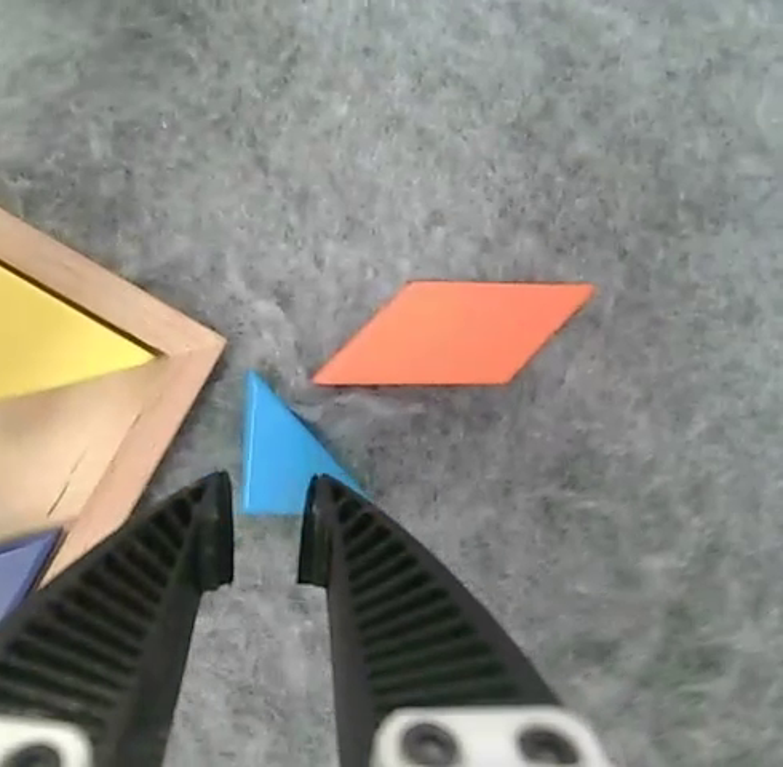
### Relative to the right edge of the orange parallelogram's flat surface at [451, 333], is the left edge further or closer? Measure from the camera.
Closer

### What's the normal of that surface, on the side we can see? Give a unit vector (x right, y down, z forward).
[0.27, 0.04, -0.96]

